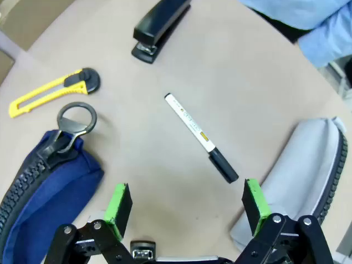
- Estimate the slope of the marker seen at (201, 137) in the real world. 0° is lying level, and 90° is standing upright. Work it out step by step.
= Ends: lower (234, 181); upper (167, 94)
Axis, upper to lower (right, down, forward): x=0.61, y=0.79, z=-0.05
Up: x=0.12, y=-0.12, z=-0.99
Result: 2°
